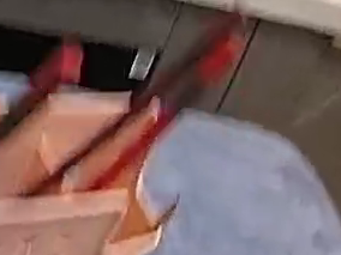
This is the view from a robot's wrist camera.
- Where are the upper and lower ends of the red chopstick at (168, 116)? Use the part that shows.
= (241, 32) and (91, 195)
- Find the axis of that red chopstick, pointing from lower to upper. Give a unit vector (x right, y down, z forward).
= [0.71, -0.70, -0.09]
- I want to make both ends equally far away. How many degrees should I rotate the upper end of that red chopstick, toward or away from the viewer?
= turn it away from the viewer by 5 degrees
